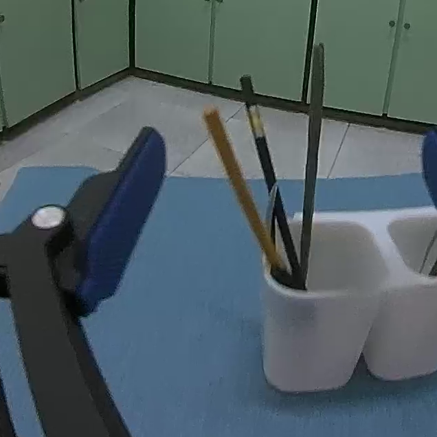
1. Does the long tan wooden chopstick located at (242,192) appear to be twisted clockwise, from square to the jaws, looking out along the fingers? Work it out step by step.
Ends: lower (280,274); upper (207,107)
Axis, upper to lower (right, down, forward): [0.33, 0.69, 0.65]
Fingers: [0.15, -0.66, 0.74]
Result: no
